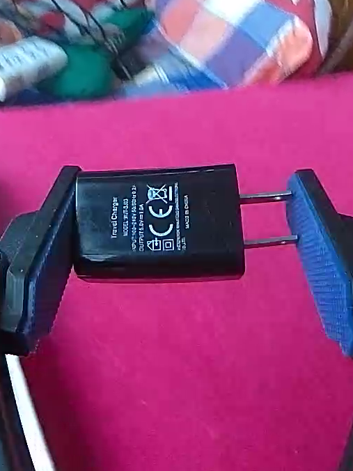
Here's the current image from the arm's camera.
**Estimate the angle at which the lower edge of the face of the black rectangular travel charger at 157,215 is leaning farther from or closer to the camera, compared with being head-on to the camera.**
15 degrees closer

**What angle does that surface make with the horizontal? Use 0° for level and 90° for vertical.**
29 degrees

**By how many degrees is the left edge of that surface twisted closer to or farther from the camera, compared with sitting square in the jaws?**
3 degrees farther

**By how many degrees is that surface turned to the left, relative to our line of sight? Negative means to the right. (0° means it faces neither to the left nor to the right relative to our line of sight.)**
5

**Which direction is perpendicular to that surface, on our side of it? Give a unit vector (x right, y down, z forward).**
x=-0.05, y=-0.22, z=-0.97

